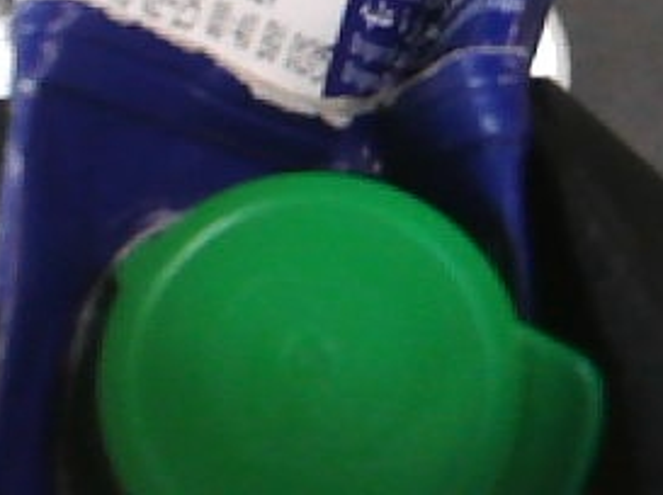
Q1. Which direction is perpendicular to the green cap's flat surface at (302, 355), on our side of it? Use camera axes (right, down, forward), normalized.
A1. [0.06, -0.06, -1.00]

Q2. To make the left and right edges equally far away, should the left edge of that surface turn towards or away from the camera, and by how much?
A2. Turn it away from the camera by 2 degrees

